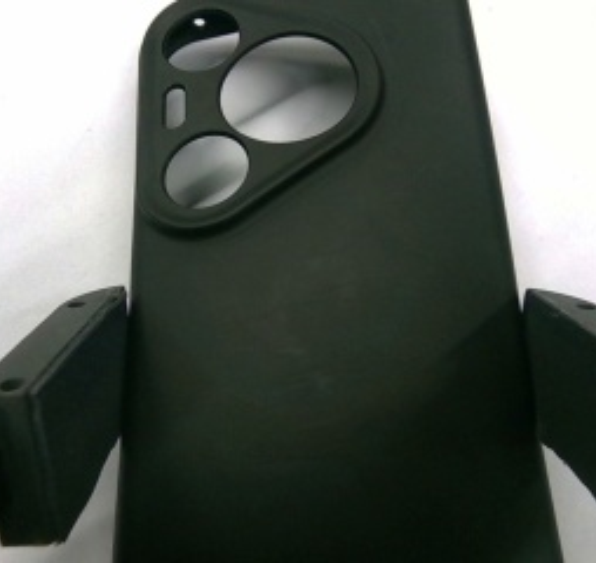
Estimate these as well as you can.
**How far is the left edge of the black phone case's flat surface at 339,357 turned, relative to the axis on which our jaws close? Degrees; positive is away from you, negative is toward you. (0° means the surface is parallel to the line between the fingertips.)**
2

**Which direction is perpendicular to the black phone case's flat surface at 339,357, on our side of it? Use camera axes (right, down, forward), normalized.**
x=0.00, y=-0.20, z=-0.98

